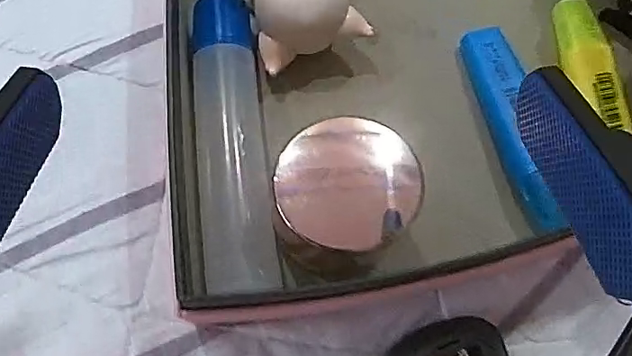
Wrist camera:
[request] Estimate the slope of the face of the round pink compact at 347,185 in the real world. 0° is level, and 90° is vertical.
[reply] 1 degree.
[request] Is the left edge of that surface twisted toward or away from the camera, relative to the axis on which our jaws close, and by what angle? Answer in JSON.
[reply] {"direction": "none", "degrees": 0}
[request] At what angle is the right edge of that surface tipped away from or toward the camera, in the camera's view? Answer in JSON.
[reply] {"direction": "away", "degrees": 7}
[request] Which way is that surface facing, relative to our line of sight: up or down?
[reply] Up.
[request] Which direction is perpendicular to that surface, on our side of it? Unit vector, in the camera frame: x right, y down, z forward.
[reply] (0.07, -0.29, -0.95)
